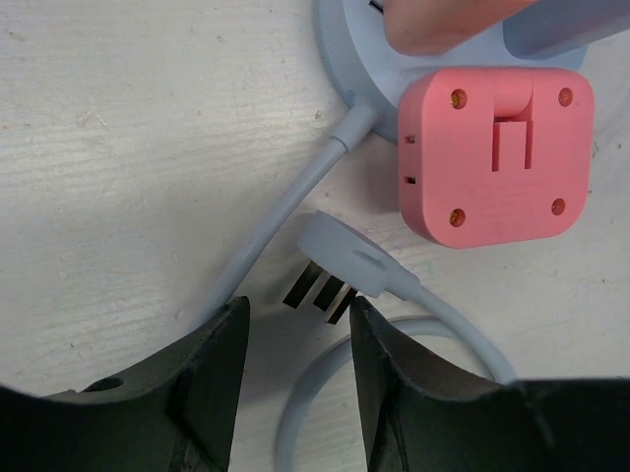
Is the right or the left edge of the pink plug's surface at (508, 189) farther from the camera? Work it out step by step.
Normal (right, down, forward): [0.21, 0.16, -0.97]
Result: Right.
